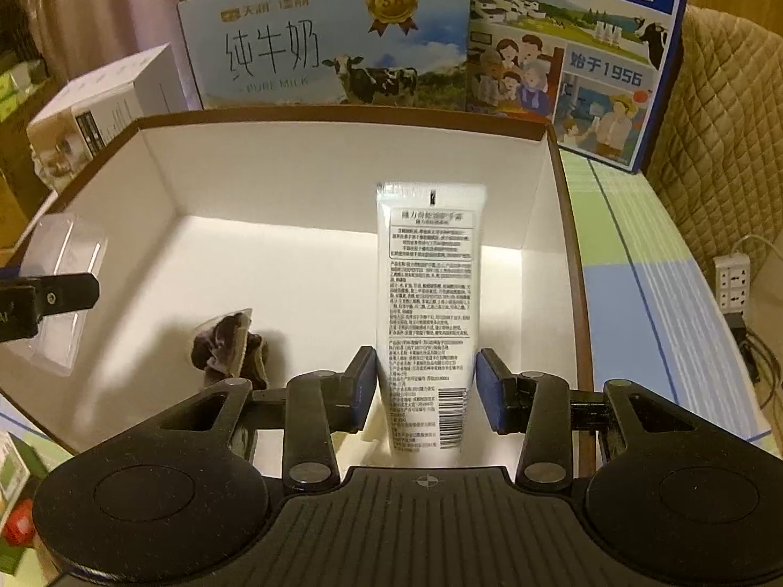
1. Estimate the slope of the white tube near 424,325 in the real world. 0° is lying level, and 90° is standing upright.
34 degrees
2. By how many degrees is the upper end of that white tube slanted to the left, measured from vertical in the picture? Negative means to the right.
0
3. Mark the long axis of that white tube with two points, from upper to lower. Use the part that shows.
424,183 and 425,466
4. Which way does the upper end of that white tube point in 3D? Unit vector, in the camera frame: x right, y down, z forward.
(0.01, -1.00, 0.07)
